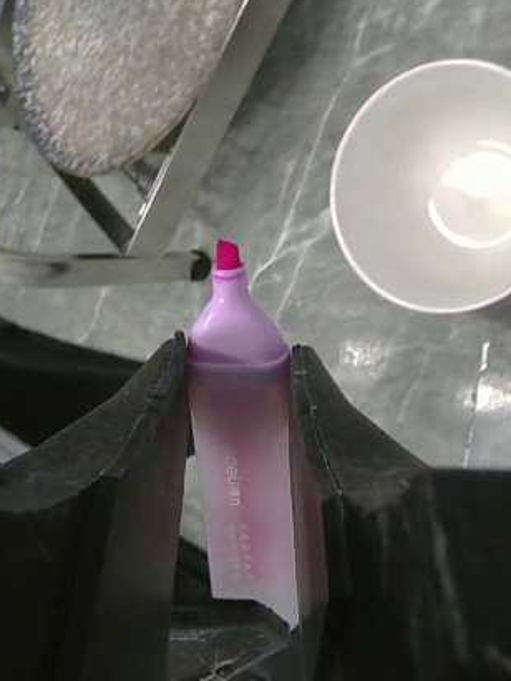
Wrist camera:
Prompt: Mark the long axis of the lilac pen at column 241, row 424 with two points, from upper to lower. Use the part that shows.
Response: column 228, row 240 and column 256, row 630

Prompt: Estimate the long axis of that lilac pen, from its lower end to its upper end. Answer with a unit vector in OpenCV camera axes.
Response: x=-0.06, y=-0.91, z=-0.42

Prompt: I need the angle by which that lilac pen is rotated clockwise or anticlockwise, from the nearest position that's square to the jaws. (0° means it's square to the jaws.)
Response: 3° anticlockwise

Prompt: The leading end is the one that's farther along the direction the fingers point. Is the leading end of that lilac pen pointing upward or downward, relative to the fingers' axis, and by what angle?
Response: 59° upward

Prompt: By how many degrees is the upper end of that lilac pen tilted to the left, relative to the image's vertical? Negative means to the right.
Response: 4

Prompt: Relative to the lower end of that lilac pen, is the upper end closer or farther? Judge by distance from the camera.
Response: closer

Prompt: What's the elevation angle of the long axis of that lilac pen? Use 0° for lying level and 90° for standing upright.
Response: 15°

